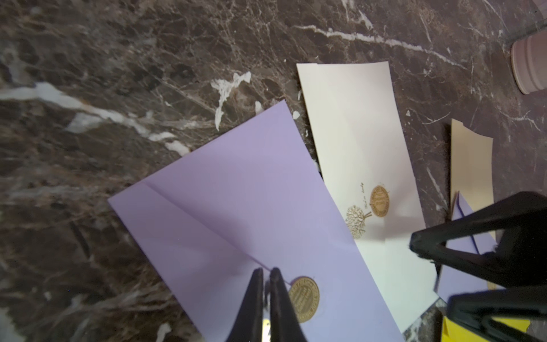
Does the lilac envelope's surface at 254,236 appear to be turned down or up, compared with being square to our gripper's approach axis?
up
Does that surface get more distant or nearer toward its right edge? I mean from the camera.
more distant
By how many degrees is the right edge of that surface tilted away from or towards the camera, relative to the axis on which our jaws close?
away from the camera by 24 deg
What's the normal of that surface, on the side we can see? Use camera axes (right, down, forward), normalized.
x=0.43, y=-0.08, z=-0.90
